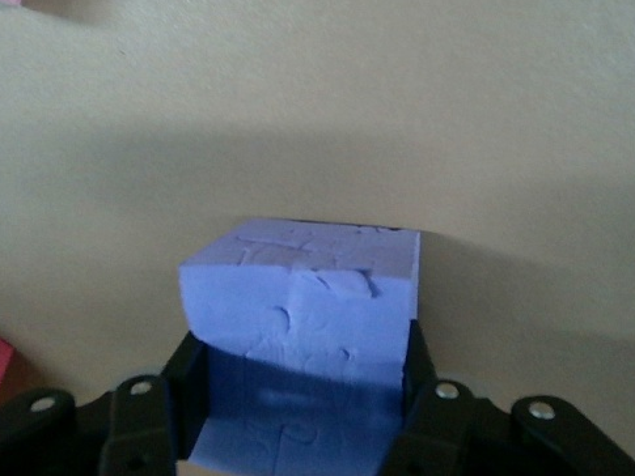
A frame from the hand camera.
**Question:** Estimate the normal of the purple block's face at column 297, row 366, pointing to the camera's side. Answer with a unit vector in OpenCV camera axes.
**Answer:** [-0.27, 0.25, -0.93]

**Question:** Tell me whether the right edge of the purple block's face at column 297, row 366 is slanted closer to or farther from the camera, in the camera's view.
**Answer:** closer

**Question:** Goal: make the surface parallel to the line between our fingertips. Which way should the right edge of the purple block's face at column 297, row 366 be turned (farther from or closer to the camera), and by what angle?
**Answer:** turn it 13° farther from the camera

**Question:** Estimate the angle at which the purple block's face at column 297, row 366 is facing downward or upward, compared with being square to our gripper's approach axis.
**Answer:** 2° down

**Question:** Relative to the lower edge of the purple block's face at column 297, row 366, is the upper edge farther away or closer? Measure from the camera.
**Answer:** closer

